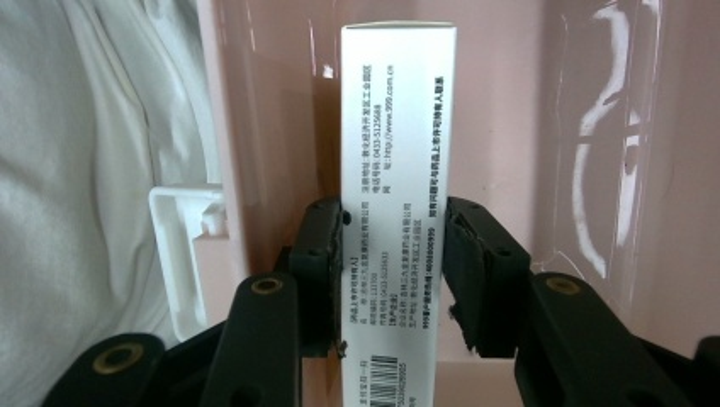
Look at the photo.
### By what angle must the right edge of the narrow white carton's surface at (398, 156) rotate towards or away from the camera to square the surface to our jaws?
turn it away from the camera by 5 deg

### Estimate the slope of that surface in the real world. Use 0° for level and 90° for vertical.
5 deg

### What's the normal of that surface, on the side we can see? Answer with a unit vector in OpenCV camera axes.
[-0.07, 0.23, -0.97]

